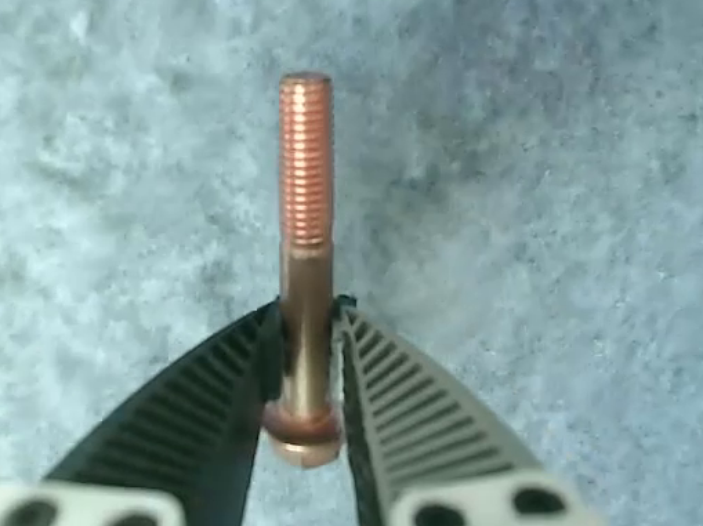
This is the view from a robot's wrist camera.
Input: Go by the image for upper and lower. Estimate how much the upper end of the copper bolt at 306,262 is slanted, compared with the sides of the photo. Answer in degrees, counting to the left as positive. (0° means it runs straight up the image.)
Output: 0
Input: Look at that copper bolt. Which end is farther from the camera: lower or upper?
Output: The lower end
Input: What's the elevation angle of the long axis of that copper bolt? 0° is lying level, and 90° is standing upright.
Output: 10°
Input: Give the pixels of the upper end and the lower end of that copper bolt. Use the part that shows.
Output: 307,72 and 305,466
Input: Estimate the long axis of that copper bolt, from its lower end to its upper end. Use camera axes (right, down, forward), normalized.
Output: x=0.03, y=-0.92, z=-0.40
